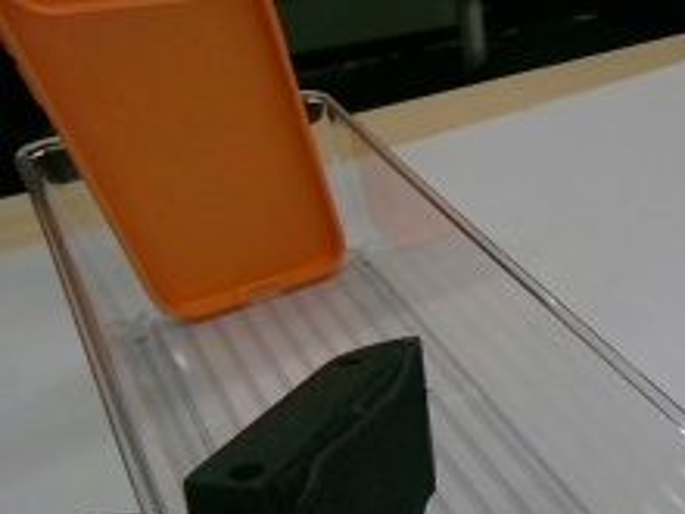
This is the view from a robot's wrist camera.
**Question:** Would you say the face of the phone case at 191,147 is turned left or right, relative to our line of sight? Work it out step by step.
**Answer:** Normal (right, down, forward): x=0.29, y=0.36, z=-0.89
Result: right

